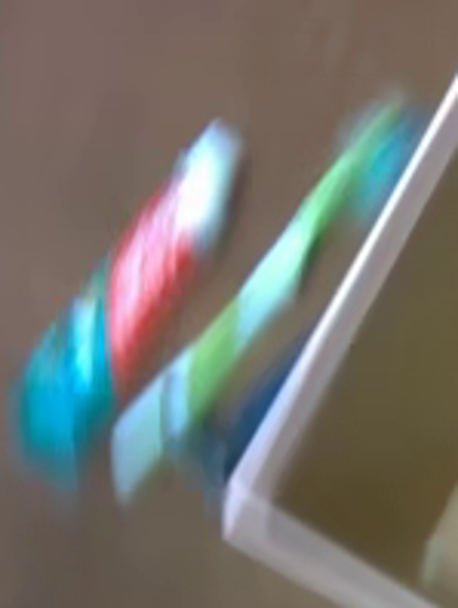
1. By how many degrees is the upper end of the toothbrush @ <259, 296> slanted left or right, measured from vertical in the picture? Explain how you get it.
Ends: upper <407, 111>; lower <106, 491>
Result: 38° right
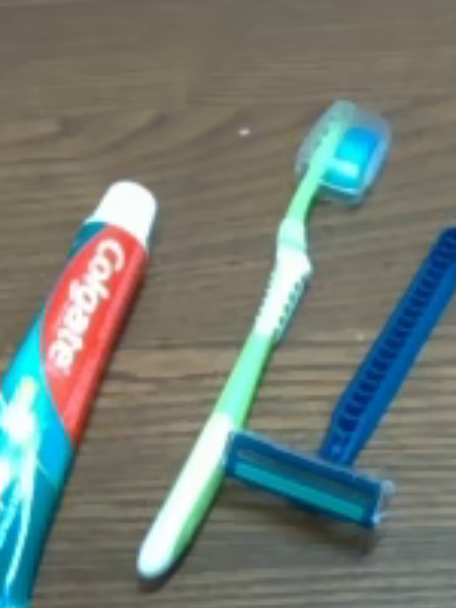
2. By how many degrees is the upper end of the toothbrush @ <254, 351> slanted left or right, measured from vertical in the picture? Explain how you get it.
Ends: upper <358, 107>; lower <155, 583>
Result: 23° right
